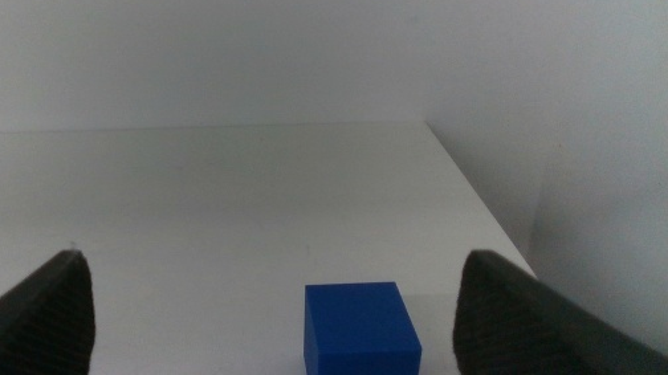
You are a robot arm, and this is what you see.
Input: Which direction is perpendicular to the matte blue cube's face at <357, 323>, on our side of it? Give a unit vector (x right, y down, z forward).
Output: x=0.05, y=-0.87, z=-0.49
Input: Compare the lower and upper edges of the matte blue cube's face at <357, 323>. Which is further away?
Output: the upper edge
